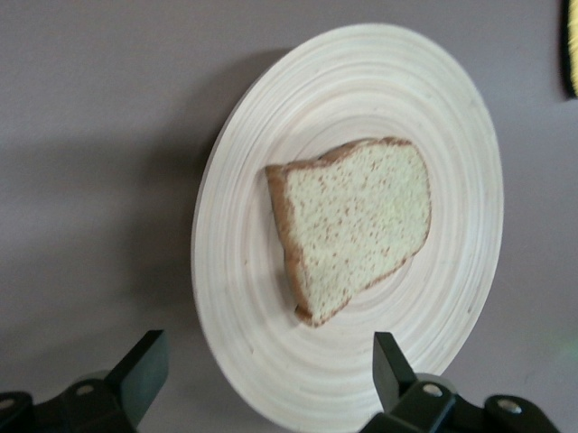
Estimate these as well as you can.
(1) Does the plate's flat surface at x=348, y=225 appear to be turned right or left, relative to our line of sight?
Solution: right
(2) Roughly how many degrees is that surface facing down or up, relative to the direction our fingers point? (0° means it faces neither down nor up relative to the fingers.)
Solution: down by 6°
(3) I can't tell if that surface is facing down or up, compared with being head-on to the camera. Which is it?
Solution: down
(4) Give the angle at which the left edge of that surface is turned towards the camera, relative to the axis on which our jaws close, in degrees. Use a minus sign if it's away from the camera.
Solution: 32
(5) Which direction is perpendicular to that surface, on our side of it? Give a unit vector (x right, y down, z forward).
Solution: x=0.52, y=0.14, z=-0.85
